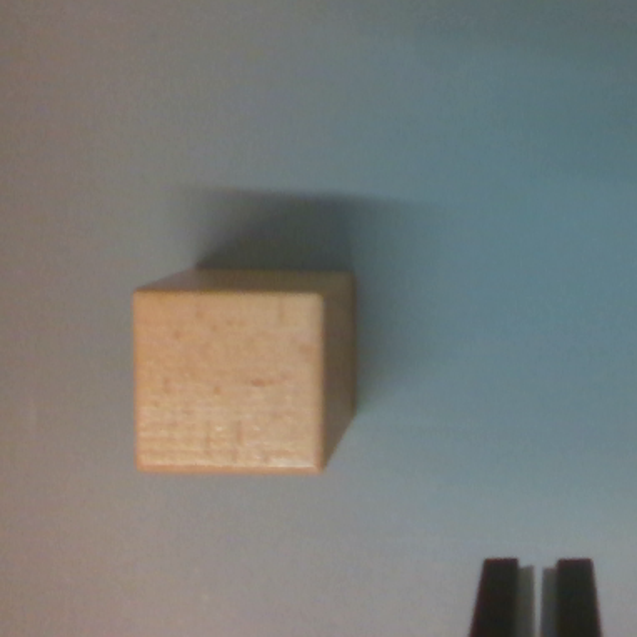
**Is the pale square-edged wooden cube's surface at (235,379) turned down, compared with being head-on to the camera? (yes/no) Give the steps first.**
Normal (right, down, forward): [-0.19, 0.14, -0.97]
Result: Yes

